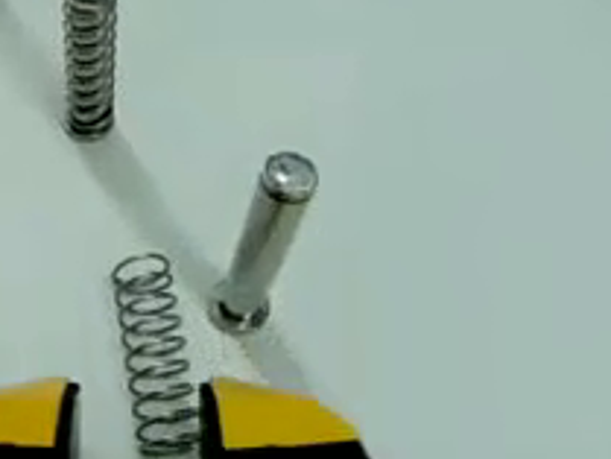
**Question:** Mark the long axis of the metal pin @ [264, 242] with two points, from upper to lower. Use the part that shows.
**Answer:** [296, 153] and [229, 331]

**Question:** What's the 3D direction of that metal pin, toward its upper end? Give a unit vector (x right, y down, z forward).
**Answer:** (0.25, -0.58, -0.78)

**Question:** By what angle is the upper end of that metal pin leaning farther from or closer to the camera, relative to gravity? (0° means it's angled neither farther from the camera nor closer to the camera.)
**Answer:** 0°

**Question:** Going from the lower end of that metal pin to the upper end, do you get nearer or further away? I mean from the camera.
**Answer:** nearer

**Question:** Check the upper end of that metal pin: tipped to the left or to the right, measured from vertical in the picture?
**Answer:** to the right

